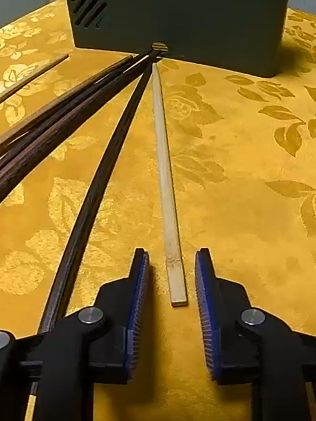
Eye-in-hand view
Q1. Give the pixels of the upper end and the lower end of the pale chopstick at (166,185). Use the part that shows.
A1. (154,65) and (178,306)

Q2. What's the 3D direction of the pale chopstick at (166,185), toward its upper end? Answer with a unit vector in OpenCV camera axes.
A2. [-0.06, -0.81, 0.59]

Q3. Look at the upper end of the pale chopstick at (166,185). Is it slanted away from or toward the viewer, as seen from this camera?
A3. Away.

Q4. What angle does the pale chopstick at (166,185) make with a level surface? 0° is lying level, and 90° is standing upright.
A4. 0°.

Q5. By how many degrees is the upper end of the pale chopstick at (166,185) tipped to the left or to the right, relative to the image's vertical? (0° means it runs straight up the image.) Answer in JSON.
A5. {"direction": "left", "degrees": 6}

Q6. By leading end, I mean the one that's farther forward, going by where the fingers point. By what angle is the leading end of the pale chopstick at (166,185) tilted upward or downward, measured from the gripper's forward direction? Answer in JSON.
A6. {"direction": "up", "degrees": 35}

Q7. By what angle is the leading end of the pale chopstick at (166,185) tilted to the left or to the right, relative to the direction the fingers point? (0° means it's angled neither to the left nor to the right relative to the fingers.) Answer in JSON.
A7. {"direction": "left", "degrees": 6}

